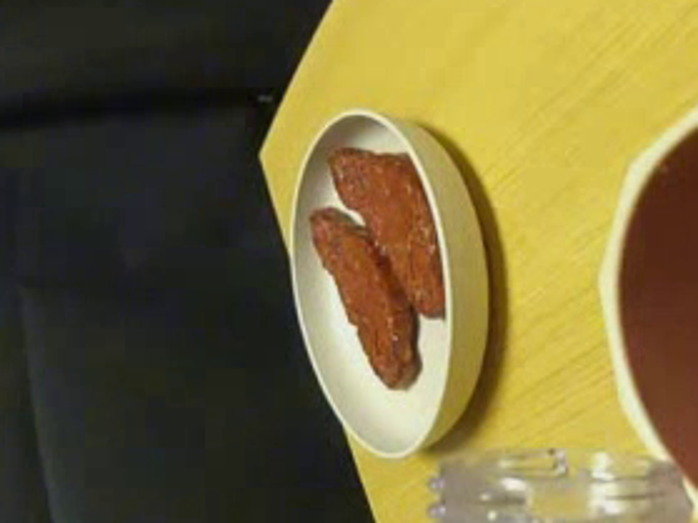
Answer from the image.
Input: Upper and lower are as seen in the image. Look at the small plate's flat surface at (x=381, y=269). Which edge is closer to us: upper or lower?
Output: the upper edge
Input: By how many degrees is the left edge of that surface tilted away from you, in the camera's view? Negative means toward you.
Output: 63
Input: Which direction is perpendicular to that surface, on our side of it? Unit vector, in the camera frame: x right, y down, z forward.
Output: (-0.90, 0.08, -0.43)
